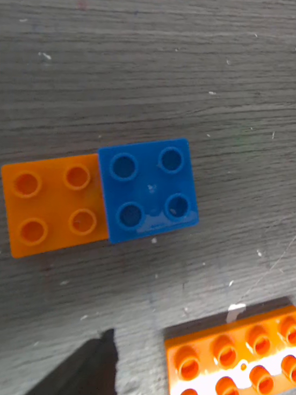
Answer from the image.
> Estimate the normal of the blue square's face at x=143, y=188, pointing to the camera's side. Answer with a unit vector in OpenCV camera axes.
[0.04, 0.07, -1.00]
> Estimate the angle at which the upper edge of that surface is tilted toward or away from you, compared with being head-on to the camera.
Toward me by 3 degrees.
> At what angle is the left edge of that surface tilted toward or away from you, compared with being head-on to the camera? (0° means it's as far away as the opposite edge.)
Toward me by 2 degrees.
